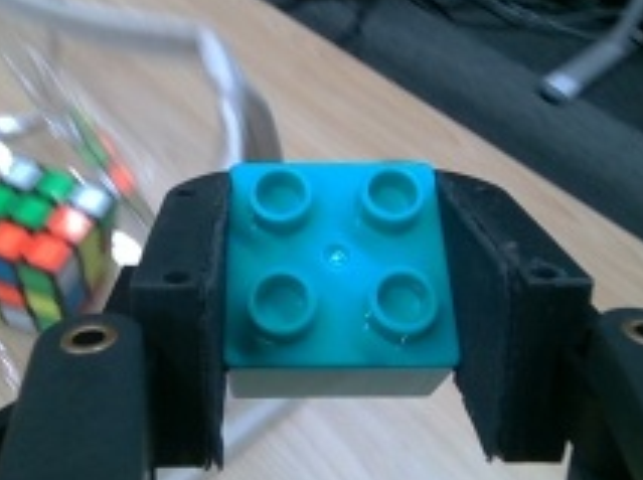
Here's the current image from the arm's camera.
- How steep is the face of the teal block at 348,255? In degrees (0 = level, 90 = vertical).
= 15 degrees
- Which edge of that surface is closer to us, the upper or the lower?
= lower
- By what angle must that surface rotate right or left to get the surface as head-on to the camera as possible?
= turn it 6 degrees left
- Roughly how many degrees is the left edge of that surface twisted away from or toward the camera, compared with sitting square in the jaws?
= 0 degrees
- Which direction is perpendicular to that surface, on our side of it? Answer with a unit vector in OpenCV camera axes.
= x=0.06, y=-0.45, z=-0.89
